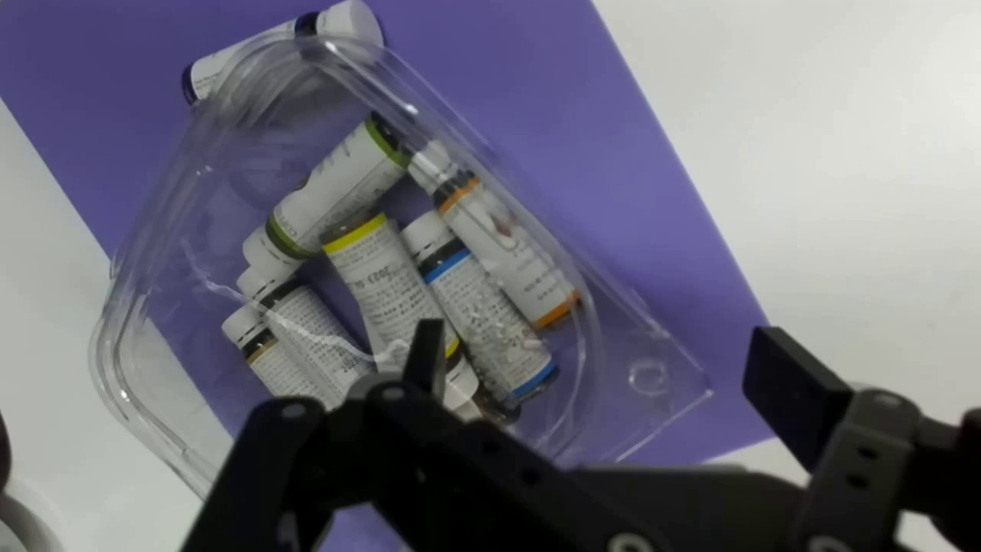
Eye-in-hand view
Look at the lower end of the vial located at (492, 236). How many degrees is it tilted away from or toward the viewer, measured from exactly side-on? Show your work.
Ends: lower (563, 320); upper (419, 151)
Axis, upper to lower (right, down, forward): [0.65, 0.76, -0.03]
Result: toward the viewer by 5°
